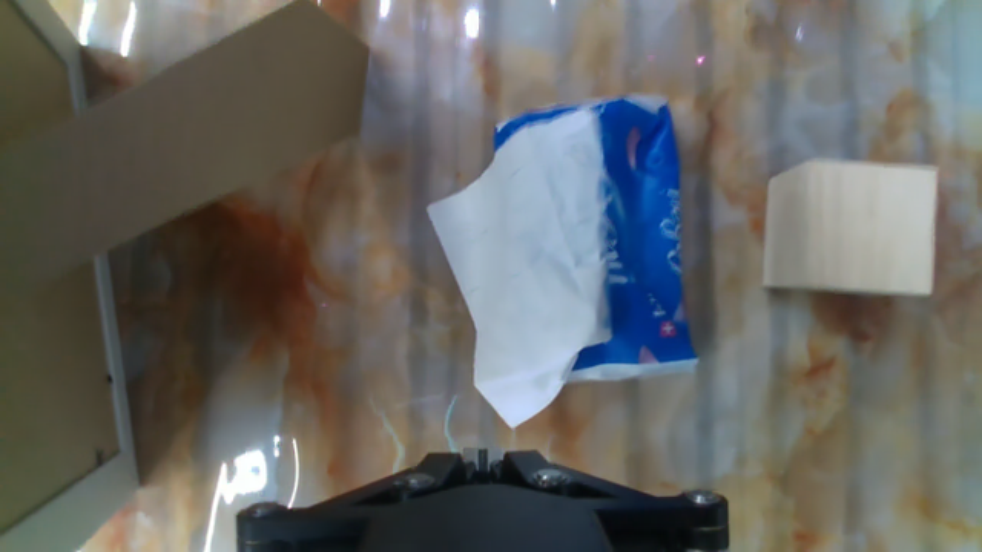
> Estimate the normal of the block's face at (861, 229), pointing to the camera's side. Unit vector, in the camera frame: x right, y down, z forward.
(-0.05, -0.05, -1.00)
